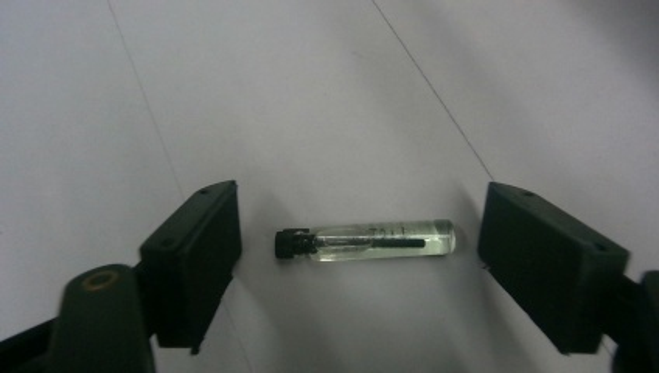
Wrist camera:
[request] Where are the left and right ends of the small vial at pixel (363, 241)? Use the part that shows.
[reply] (275, 245) and (454, 238)
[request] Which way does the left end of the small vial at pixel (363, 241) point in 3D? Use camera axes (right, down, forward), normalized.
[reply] x=-1.00, y=0.03, z=-0.08
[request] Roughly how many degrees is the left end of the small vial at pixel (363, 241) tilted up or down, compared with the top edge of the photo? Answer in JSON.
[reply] {"direction": "down", "degrees": 2}
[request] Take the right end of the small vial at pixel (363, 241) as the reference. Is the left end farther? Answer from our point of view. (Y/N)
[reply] N
